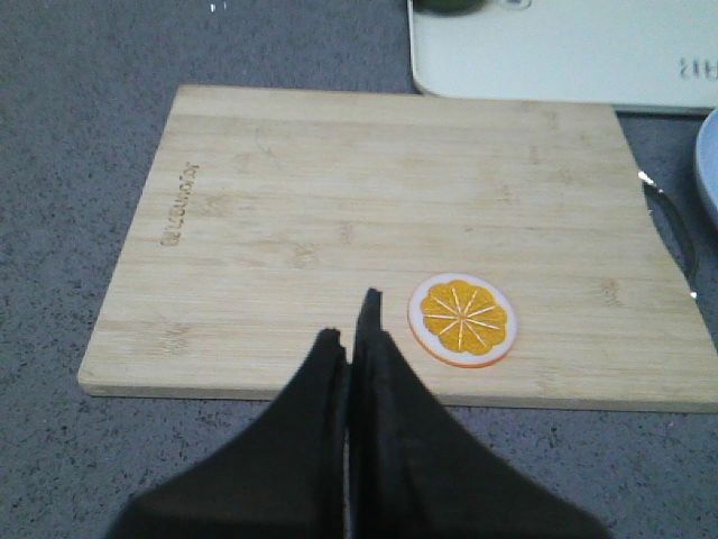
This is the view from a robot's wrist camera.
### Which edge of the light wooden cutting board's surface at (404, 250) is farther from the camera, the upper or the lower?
The upper edge.

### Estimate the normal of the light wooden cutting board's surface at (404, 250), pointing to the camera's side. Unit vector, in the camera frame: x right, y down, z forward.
[0.04, -0.60, -0.80]

